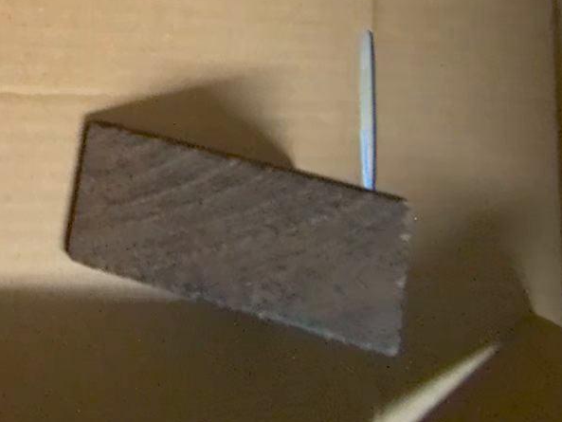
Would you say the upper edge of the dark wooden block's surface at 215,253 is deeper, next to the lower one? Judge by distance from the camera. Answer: no
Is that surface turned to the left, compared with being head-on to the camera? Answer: no
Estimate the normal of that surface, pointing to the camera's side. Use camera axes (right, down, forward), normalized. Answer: x=0.47, y=0.18, z=-0.86
